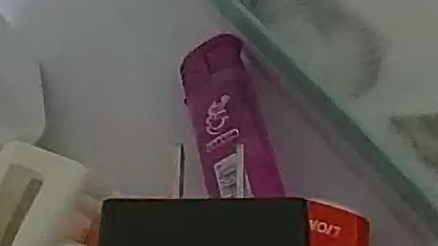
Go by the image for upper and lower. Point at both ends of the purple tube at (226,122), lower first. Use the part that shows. (249,206) and (203,39)
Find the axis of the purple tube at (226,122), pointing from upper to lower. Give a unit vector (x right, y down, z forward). (0.21, 0.78, -0.59)
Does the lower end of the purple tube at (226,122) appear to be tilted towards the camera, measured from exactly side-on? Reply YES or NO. YES
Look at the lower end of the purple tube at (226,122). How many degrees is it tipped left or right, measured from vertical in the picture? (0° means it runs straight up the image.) Right by 16°.
